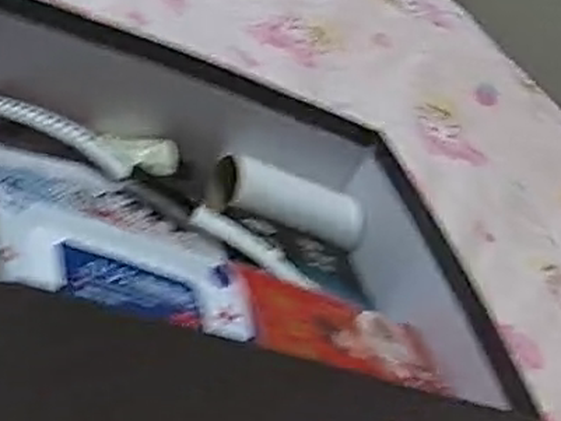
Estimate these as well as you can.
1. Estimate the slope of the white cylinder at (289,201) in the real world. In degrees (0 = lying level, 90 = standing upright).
2 degrees
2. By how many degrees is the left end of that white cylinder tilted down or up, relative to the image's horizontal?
21 degrees up
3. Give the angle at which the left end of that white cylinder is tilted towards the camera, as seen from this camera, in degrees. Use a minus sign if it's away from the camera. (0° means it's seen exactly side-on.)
34
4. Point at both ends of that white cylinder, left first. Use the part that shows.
(213,173) and (364,231)
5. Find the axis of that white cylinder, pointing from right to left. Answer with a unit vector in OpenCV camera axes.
x=-0.79, y=-0.27, z=-0.55
